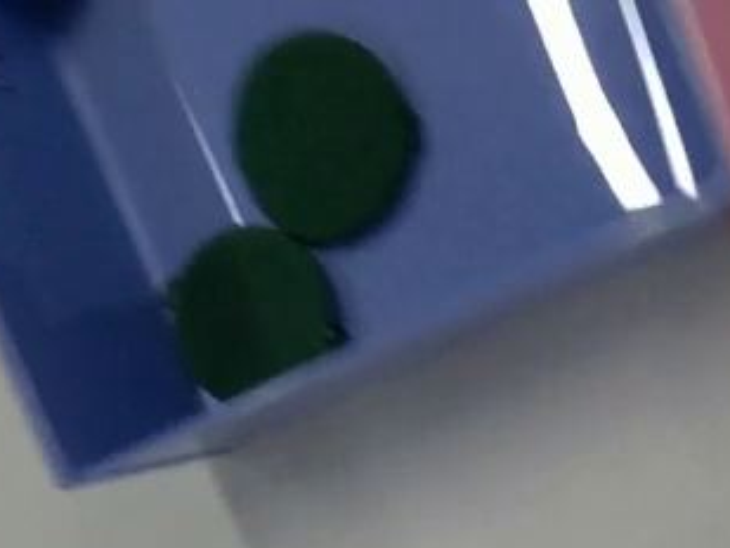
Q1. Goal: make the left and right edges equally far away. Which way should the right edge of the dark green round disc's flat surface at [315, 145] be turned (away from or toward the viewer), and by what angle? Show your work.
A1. Normal (right, down, forward): x=-0.33, y=-0.09, z=-0.94
Result: Turn it away from the viewer by 22°.

